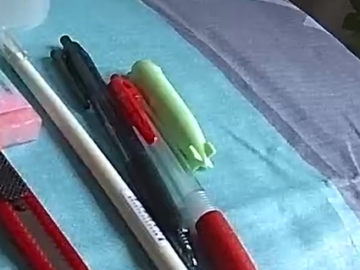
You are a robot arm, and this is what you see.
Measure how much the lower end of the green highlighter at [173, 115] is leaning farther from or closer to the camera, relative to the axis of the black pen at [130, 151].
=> Farther from the camera by 1°.
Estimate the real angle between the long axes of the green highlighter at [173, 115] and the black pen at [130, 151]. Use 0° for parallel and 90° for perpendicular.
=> 4°.
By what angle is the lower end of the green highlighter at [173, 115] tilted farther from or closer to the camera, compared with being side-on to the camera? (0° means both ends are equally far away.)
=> Closer to the camera by 42°.
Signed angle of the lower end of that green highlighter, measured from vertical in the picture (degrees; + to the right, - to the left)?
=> 30
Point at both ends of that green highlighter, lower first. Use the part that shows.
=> [204, 171] and [139, 60]
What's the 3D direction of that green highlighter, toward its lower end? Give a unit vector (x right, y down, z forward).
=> x=0.38, y=0.68, z=-0.62
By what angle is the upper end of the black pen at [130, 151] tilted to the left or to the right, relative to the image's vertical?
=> To the left by 30°.
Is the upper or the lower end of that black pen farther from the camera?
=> The upper end.
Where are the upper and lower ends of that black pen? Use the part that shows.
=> [61, 37] and [193, 268]
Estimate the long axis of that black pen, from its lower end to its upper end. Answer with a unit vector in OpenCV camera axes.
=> x=-0.42, y=-0.64, z=0.64
